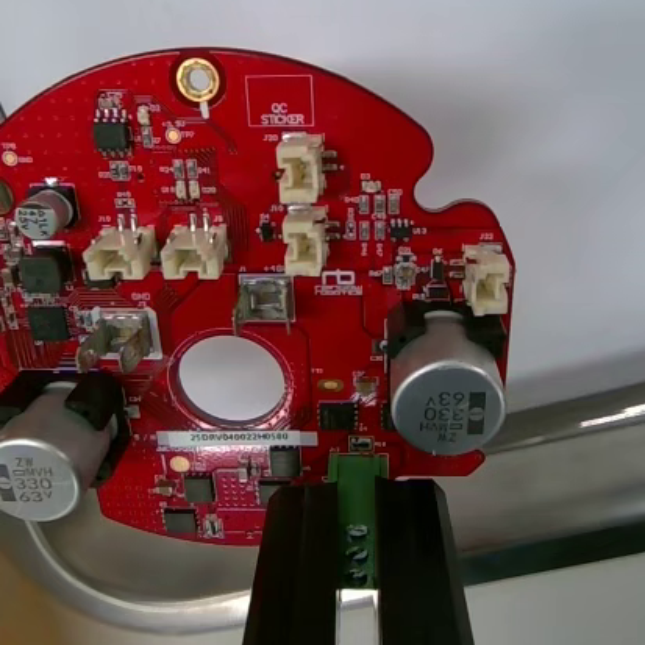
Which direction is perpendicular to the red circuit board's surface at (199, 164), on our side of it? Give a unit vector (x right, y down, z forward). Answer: x=-0.05, y=0.48, z=-0.88
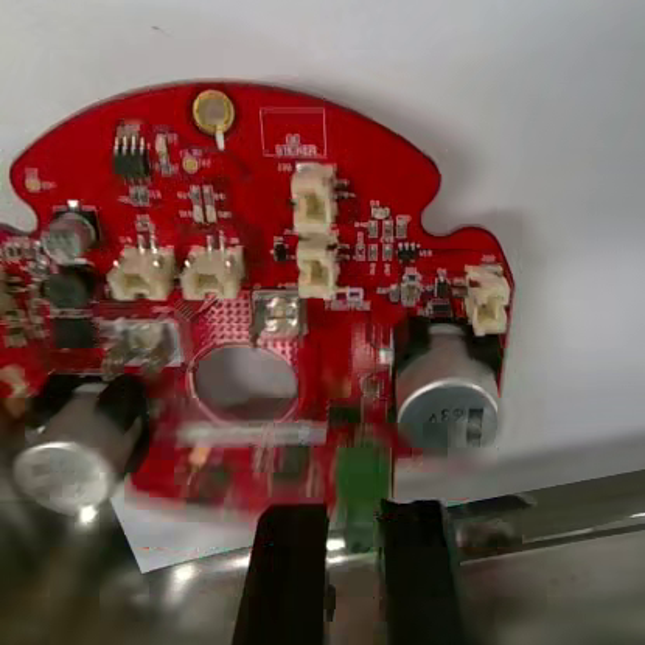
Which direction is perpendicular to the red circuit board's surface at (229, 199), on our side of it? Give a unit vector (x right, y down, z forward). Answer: x=-0.04, y=0.61, z=-0.79
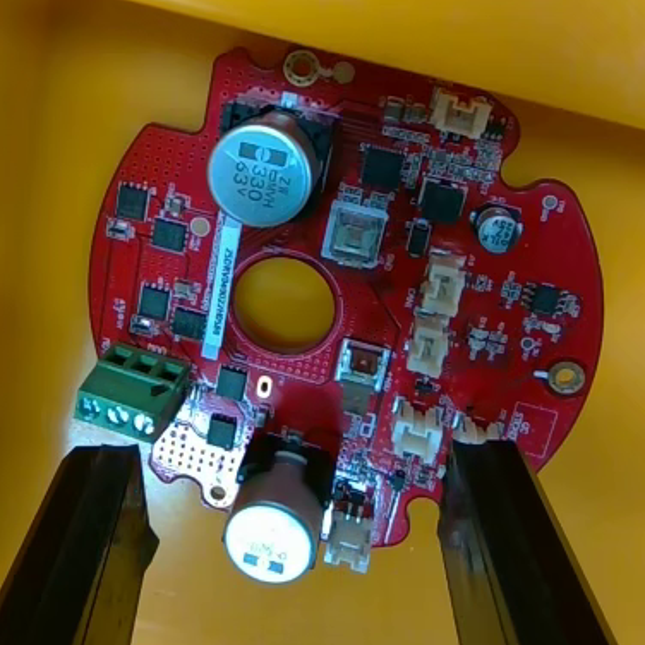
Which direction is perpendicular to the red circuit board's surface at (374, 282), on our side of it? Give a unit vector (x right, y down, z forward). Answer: x=-0.13, y=0.42, z=-0.90
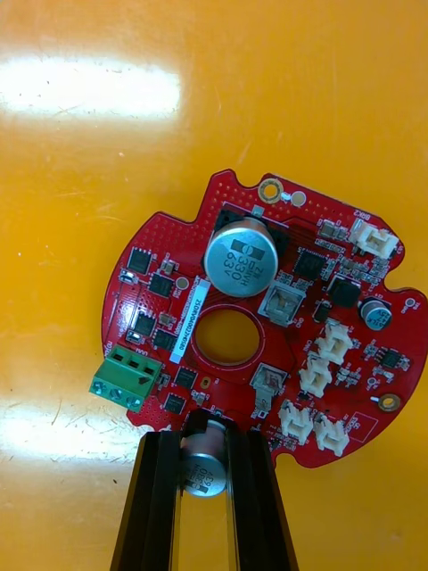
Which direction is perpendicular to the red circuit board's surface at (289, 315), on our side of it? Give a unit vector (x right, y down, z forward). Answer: x=-0.04, y=0.25, z=-0.97
